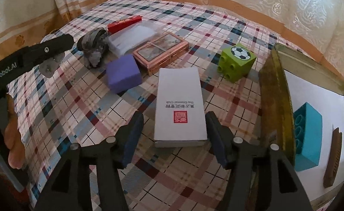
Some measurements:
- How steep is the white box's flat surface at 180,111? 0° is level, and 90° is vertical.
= 4°
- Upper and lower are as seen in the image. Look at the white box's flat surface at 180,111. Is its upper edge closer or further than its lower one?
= Further
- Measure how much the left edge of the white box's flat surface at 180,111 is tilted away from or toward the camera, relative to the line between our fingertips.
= Away by 1°
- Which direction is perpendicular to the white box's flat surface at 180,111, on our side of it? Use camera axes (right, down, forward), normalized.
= (-0.01, -0.41, -0.91)
